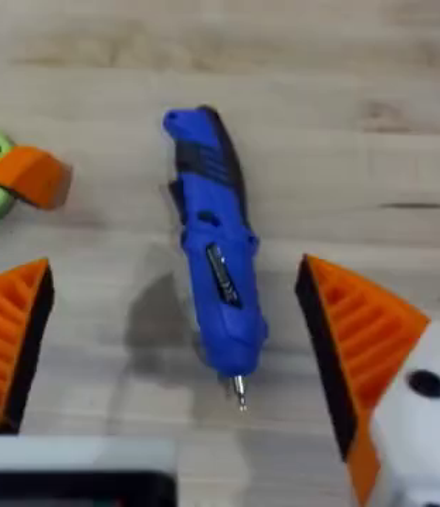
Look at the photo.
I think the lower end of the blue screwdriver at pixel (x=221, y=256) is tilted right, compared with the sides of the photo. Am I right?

Yes.

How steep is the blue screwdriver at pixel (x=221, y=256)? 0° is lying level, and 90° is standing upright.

3°.

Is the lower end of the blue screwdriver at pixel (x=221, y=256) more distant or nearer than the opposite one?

Nearer.

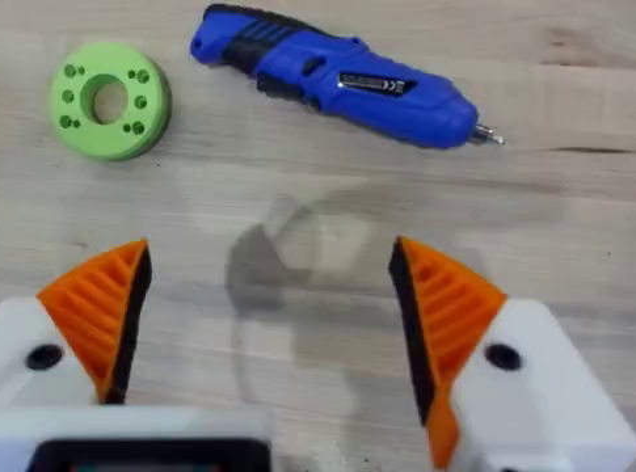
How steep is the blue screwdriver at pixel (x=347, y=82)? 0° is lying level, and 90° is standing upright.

3°.

